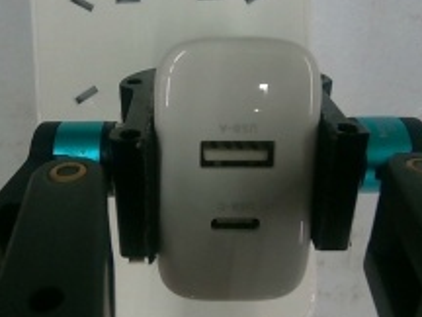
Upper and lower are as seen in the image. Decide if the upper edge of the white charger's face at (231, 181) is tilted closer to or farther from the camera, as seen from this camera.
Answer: closer to the camera
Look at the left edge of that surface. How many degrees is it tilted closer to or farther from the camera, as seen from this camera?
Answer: 3 degrees closer to the camera
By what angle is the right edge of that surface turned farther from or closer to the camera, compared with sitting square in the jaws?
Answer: 3 degrees closer to the camera
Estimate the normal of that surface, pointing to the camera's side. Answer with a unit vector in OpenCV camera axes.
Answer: x=0.01, y=0.28, z=-0.96
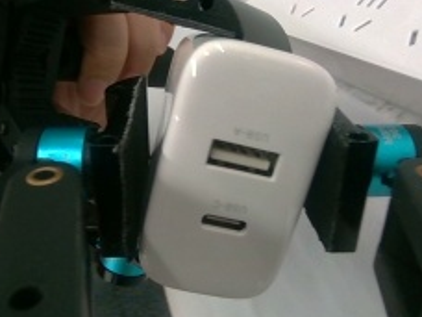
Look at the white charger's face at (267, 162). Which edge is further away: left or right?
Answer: the right edge
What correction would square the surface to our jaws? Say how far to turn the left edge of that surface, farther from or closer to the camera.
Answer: turn it 3 degrees farther from the camera
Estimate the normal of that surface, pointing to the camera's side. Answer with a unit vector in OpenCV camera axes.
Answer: x=0.11, y=0.34, z=-0.93
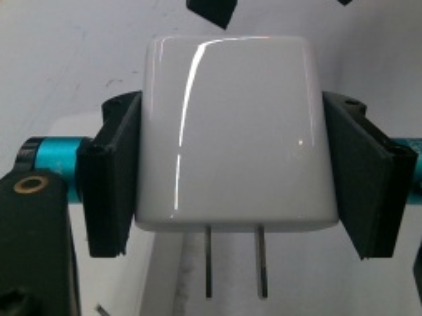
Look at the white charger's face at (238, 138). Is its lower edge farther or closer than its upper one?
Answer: closer
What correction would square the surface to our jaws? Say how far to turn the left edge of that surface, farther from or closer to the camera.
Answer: 0 degrees
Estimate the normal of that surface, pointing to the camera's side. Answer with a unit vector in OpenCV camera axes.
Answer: x=0.03, y=-0.25, z=-0.97
